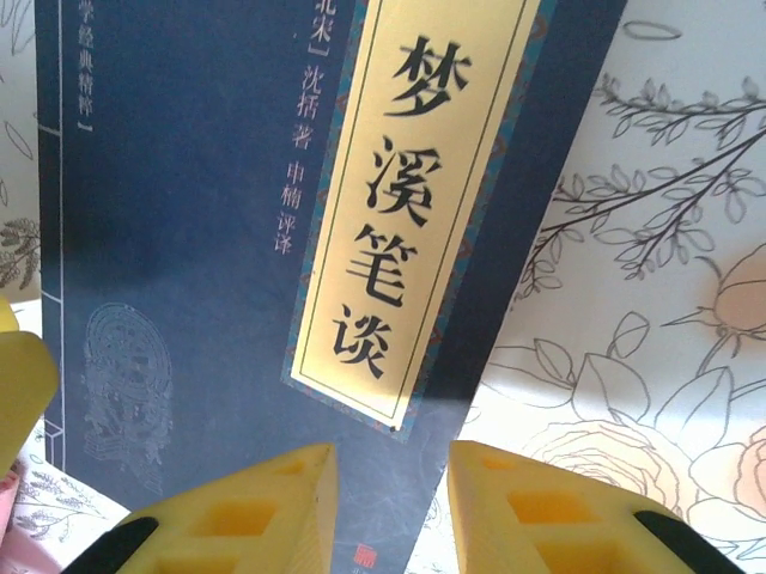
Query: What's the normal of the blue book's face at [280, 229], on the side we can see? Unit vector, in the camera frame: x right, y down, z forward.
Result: x=-0.38, y=0.27, z=-0.88
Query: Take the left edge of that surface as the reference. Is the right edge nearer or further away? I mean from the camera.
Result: Nearer.
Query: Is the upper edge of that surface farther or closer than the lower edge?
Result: Closer.
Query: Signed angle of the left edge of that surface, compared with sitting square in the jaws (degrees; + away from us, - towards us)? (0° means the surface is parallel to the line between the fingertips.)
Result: 22
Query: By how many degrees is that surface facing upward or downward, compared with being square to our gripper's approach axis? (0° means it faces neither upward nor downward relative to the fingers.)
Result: Upward by 9 deg.
